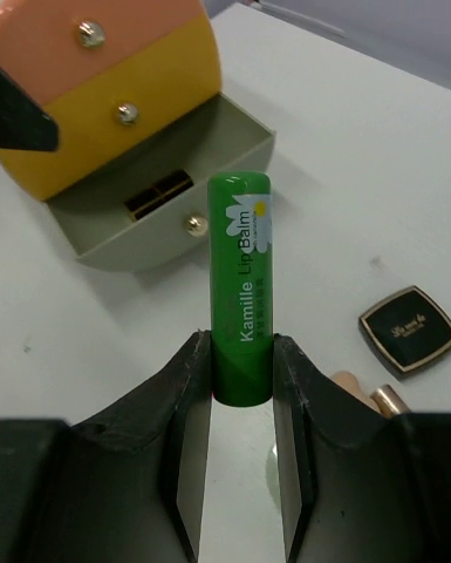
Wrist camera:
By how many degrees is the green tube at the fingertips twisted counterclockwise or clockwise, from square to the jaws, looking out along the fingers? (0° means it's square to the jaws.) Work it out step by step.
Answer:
Ends: upper (x=238, y=172); lower (x=242, y=406)
Axis, lower to upper (right, down, forward): x=-0.02, y=-0.99, z=-0.13
Fingers: x=0.03, y=-0.76, z=0.65
Result: CCW by 1 degree
